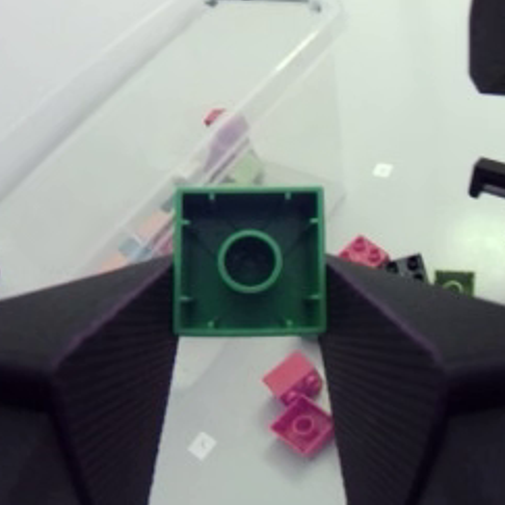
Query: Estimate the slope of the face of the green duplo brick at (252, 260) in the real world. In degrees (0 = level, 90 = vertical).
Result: 43°.
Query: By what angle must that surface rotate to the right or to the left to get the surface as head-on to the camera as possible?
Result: Turn it to the left by 2°.
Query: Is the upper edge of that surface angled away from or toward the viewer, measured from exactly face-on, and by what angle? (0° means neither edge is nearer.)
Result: Toward the viewer by 3°.
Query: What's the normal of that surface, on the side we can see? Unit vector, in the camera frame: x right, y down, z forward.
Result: x=0.03, y=0.04, z=-1.00
